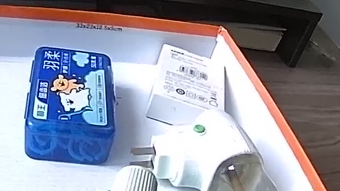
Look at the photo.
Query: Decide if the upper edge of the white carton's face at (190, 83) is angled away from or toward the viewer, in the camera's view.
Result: Away
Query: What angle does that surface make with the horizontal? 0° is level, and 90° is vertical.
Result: 0 degrees
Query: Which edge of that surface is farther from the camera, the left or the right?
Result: Right
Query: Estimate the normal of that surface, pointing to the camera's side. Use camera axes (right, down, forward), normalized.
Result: [0.30, -0.76, -0.58]
